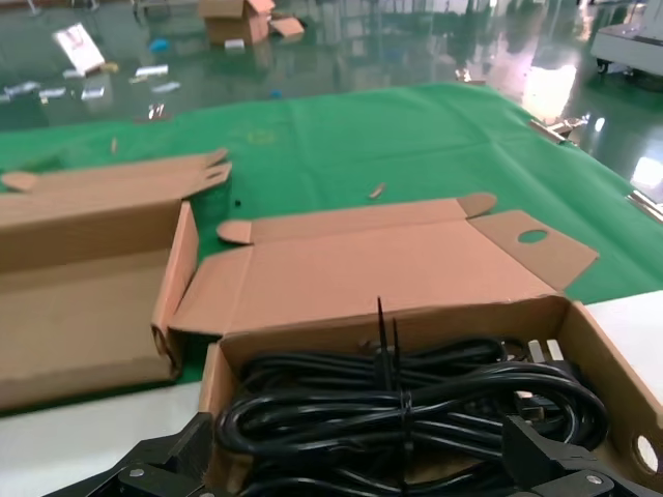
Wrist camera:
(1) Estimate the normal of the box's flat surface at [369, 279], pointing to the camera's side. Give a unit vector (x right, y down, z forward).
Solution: [-0.10, -0.92, -0.38]
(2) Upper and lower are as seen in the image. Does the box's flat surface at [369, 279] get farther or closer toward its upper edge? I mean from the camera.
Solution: Farther.
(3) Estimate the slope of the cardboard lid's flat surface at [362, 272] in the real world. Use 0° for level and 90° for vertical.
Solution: 17 deg.
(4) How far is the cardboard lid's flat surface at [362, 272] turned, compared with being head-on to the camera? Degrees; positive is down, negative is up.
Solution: -64
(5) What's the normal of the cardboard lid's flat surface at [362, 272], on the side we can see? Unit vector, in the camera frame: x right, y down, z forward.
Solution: [-0.10, -0.92, -0.37]
